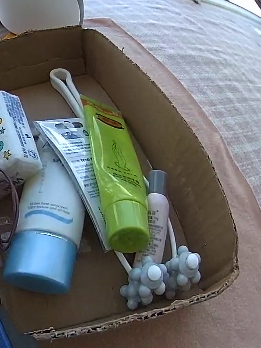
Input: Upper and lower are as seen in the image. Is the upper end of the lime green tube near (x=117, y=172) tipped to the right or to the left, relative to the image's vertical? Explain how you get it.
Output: Ends: upper (x=94, y=93); lower (x=128, y=253)
Result: To the left.
